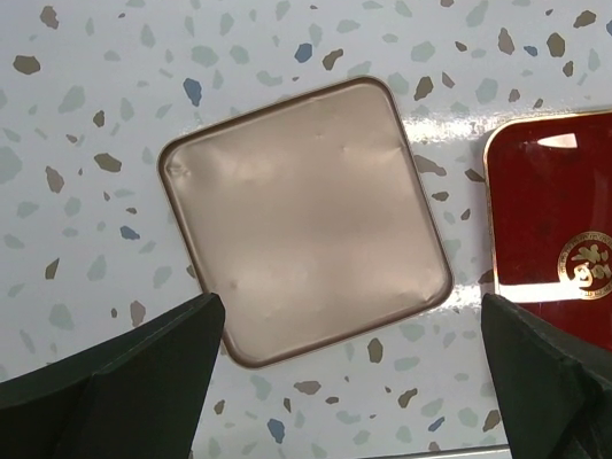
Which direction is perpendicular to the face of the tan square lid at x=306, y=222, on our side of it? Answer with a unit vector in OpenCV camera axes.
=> x=-0.10, y=0.07, z=-0.99
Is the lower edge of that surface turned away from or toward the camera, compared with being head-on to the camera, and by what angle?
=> 3° away
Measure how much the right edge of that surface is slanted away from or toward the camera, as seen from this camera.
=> 6° toward
